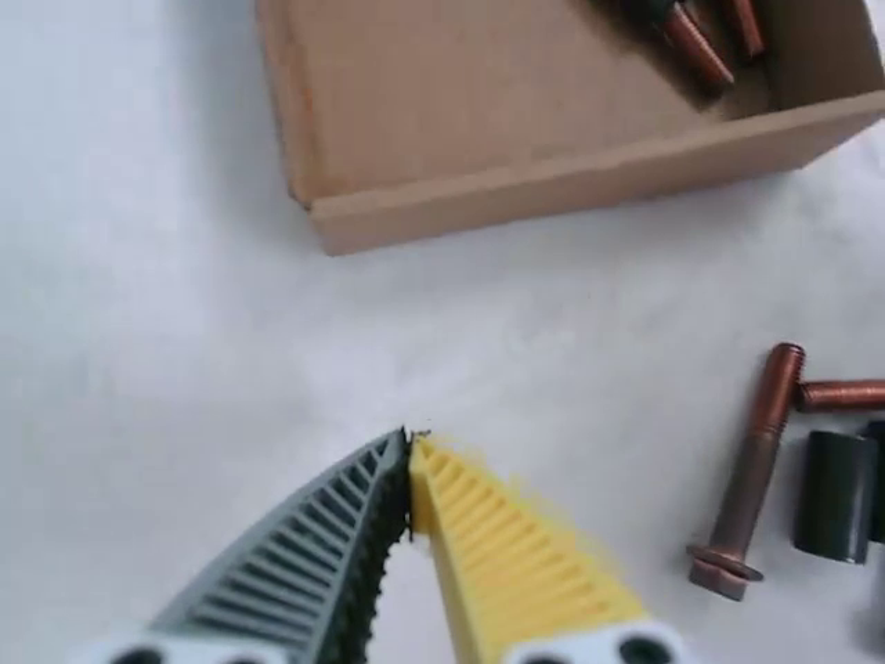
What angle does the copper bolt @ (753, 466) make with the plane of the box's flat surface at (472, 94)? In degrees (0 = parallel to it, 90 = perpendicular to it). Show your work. Ends: upper (791, 344); lower (714, 591)
Axis, lower to upper (right, down, forward): (0.42, -0.87, 0.26)
Other normal: (0.06, -0.18, -0.98)
Result: 4°.
